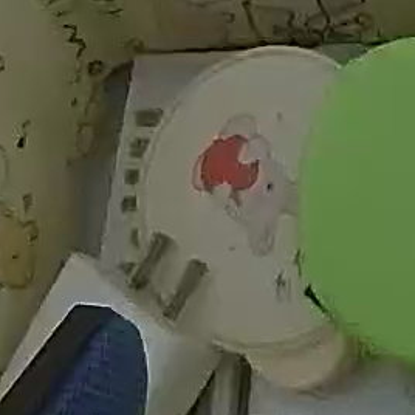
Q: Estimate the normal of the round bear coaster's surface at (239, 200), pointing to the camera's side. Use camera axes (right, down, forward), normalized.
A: x=-0.55, y=-0.10, z=-0.83
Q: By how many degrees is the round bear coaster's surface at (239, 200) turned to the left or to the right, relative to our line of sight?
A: 32 deg left
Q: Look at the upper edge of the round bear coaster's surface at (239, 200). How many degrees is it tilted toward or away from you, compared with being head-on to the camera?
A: 7 deg away
